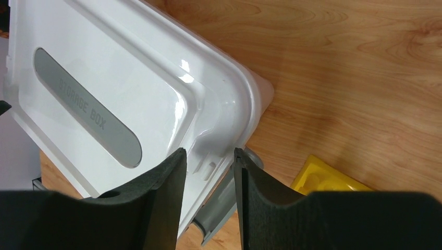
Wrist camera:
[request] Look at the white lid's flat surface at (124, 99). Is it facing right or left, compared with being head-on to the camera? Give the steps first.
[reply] Normal (right, down, forward): (-0.46, 0.20, -0.87)
Result: left
